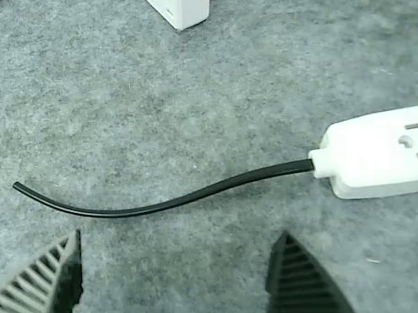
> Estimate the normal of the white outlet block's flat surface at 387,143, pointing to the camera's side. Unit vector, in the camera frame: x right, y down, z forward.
(0.02, -0.38, -0.92)
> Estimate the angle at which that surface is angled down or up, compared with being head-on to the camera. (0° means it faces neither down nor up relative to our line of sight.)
Up by 25°.
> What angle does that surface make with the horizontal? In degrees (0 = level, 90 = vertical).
7°.
